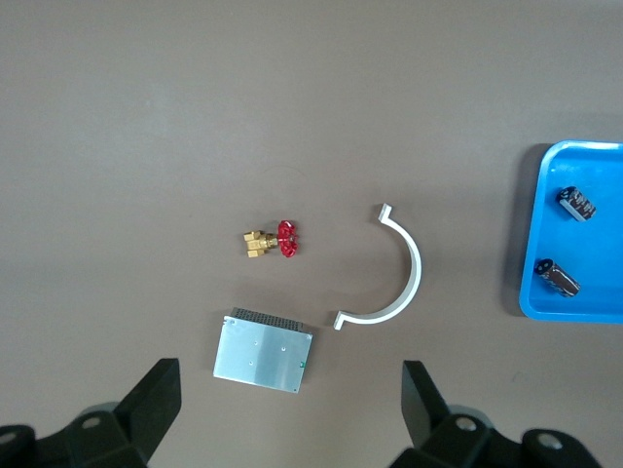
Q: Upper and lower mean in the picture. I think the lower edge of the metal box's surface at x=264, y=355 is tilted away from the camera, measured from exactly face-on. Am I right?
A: Yes.
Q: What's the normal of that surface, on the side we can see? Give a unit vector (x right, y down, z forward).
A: [0.02, 0.16, -0.99]
